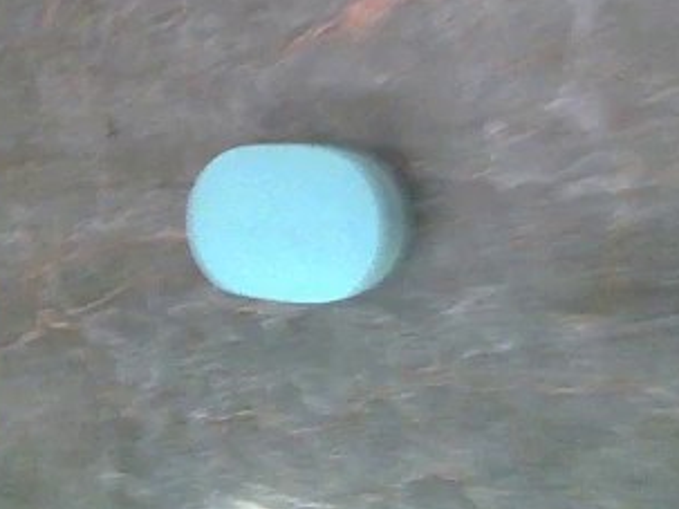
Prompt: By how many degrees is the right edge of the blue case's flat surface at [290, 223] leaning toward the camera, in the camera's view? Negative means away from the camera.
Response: 29

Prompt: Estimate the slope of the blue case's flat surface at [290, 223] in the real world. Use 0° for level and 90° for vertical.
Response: 1 degree.

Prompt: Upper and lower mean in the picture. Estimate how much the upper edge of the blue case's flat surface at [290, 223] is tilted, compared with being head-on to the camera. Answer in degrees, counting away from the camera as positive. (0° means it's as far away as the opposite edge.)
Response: -4

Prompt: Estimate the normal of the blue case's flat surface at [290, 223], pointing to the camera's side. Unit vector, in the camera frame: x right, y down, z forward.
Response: [-0.43, 0.10, -0.90]

